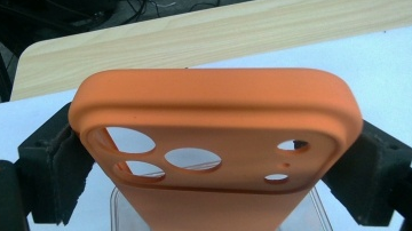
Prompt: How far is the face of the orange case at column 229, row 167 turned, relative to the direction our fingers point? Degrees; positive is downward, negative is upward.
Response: 29

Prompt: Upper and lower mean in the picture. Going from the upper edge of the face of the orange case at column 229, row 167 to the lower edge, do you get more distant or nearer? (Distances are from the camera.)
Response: More distant.

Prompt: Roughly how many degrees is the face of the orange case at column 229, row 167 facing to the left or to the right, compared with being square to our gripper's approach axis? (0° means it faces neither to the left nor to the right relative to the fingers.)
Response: 5 degrees to the left.

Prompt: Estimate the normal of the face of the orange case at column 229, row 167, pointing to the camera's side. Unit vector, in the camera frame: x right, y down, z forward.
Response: x=0.00, y=0.78, z=-0.63

